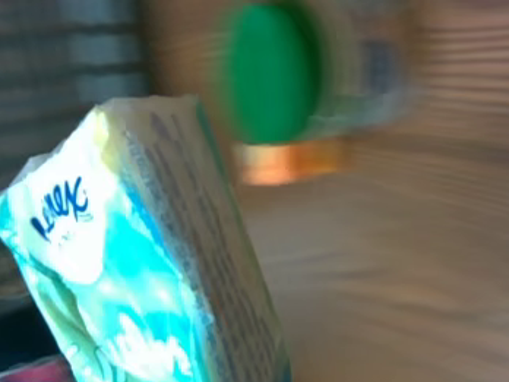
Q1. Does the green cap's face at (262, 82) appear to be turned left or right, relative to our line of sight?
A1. left

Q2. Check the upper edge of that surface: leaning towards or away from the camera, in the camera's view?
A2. towards

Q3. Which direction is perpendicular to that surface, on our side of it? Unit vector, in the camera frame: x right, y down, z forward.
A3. x=-0.82, y=0.21, z=-0.53

